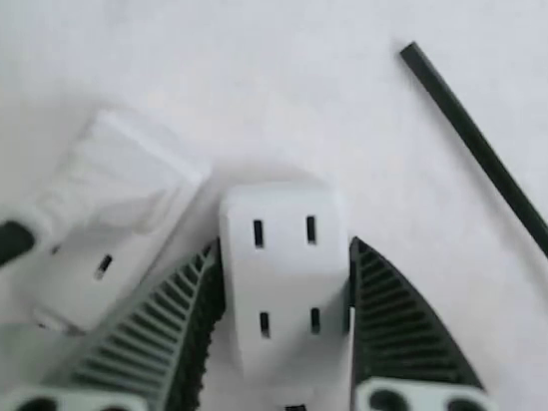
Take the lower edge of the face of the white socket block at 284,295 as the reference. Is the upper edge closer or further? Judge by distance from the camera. closer
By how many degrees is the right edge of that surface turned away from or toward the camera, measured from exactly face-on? away by 5 degrees
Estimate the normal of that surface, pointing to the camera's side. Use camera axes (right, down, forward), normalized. x=0.05, y=0.26, z=-0.96
